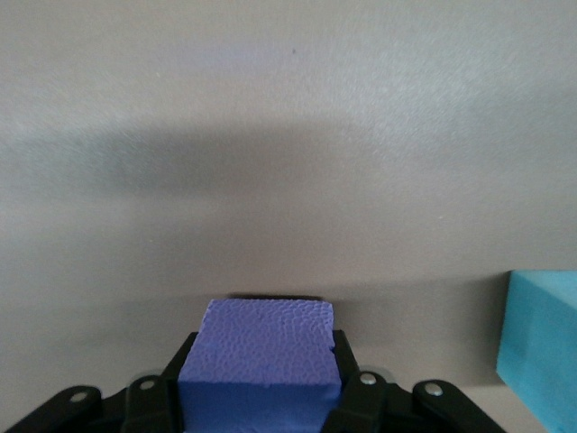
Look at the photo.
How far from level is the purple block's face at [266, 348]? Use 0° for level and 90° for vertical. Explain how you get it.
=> Normal (right, down, forward): x=0.00, y=-0.96, z=-0.27
Up: x=-0.04, y=0.22, z=-0.97
Result: 87°
